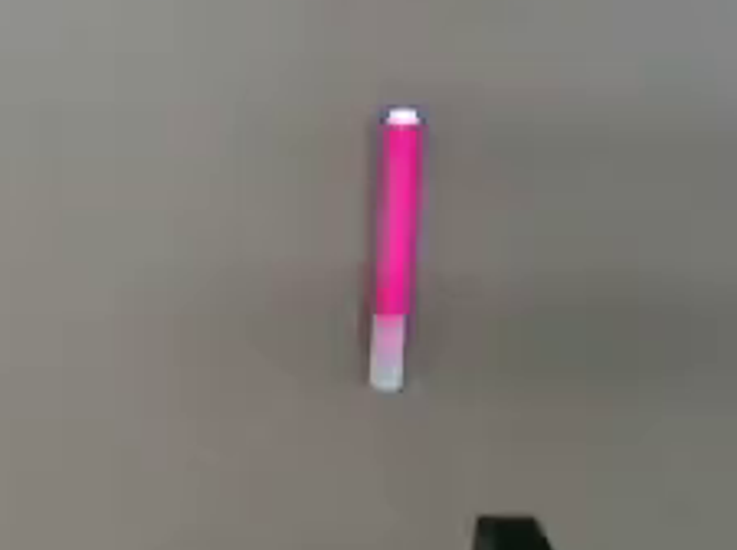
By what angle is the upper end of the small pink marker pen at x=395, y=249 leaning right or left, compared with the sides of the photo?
Right by 4°
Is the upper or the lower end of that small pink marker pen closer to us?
The upper end
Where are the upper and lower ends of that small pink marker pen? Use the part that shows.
x=405, y=109 and x=384, y=391
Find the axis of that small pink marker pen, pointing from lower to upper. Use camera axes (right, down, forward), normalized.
x=0.07, y=-0.97, z=-0.24
